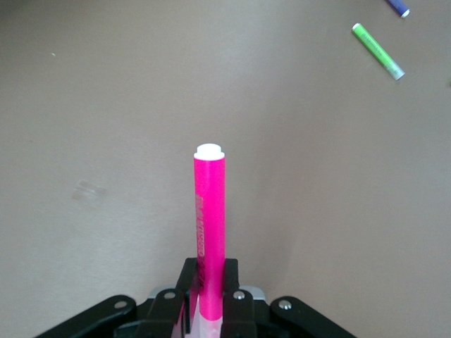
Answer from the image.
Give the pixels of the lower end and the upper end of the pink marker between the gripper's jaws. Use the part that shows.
211,320 and 209,143
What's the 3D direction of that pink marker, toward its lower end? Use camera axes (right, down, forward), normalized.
x=-0.01, y=0.96, z=0.29
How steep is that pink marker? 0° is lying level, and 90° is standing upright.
38 degrees
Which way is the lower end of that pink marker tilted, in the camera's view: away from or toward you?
away
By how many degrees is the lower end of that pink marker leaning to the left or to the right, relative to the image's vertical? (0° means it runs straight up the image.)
1 degree right
